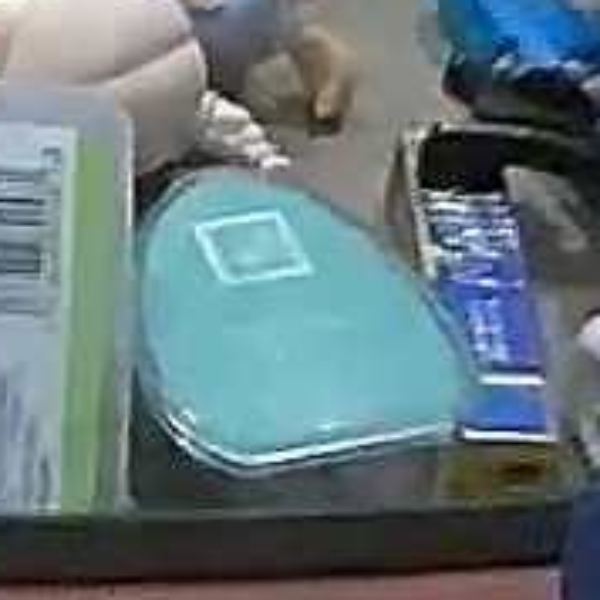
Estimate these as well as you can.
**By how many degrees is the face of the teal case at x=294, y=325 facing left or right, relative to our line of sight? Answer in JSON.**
{"direction": "right", "degrees": 12}

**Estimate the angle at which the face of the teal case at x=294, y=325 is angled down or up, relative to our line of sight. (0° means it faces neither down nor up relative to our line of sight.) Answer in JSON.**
{"direction": "up", "degrees": 48}

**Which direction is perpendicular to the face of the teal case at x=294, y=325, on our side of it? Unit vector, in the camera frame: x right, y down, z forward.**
x=0.15, y=-0.74, z=-0.66

